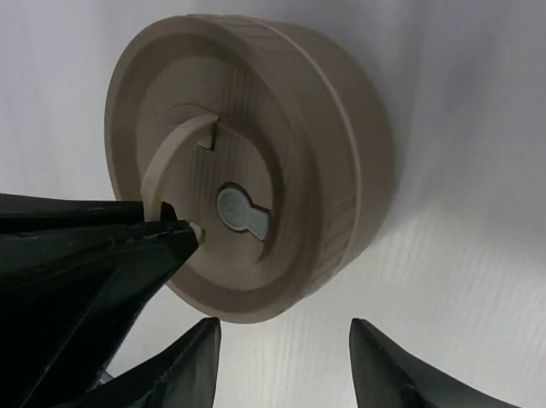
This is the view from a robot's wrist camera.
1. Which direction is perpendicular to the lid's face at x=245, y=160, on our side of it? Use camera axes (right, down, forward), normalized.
[-0.61, 0.26, -0.75]
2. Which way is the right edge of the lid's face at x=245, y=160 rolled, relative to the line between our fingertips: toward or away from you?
Toward me.
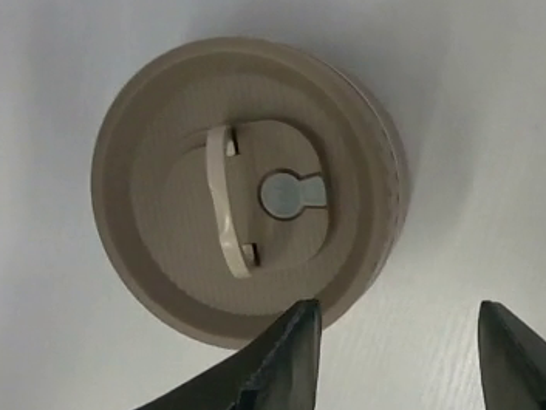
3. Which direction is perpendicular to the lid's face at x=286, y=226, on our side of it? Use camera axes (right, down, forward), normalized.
[-0.42, 0.15, -0.89]
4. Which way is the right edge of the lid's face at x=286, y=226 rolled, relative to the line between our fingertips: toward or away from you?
Toward me.
